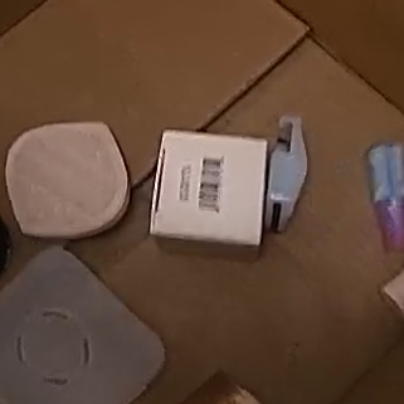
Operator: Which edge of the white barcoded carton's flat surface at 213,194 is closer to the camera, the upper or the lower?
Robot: lower
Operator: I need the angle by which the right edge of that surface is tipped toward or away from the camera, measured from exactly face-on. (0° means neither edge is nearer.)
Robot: 0 deg
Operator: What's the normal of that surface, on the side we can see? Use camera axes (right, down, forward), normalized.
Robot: x=-0.01, y=-0.27, z=-0.96
